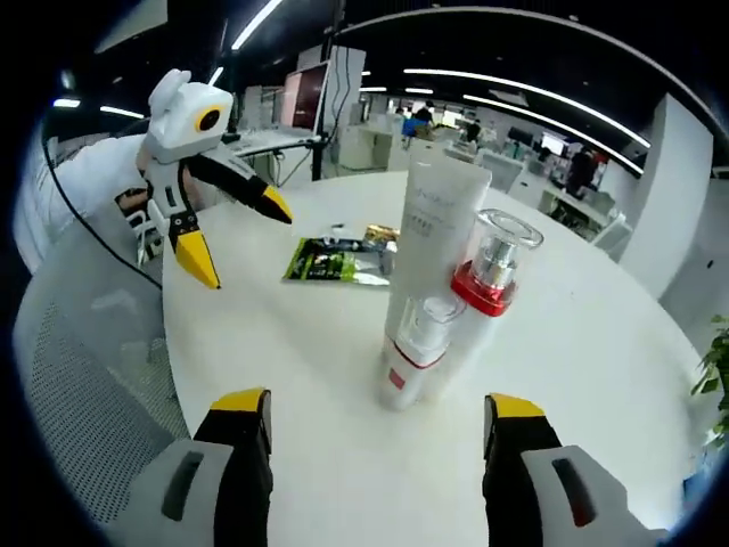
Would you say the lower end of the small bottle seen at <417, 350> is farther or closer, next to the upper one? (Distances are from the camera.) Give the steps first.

Ends: lower <390, 408>; upper <441, 290>
Axis, upper to lower (right, down, forward): (-0.14, 0.84, 0.52)
Result: farther

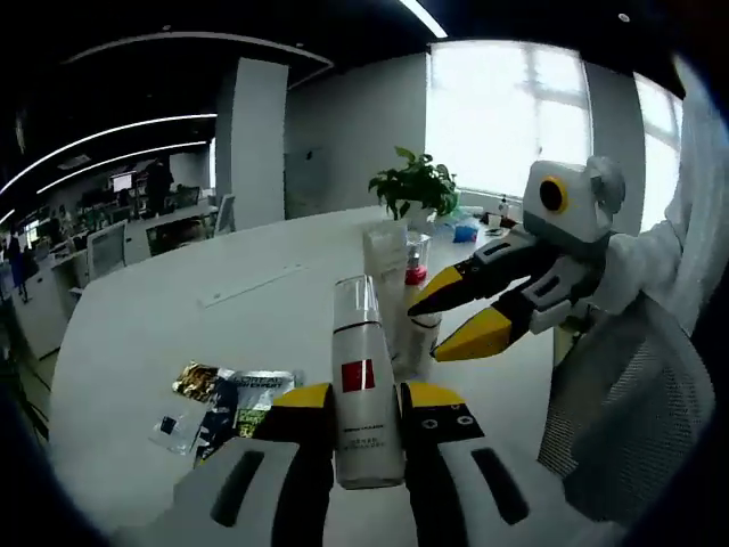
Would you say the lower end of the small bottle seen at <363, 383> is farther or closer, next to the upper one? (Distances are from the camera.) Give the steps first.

Ends: lower <372, 488>; upper <355, 276>
Axis, upper to lower (right, down, forward): (0.07, 0.64, -0.77)
Result: closer

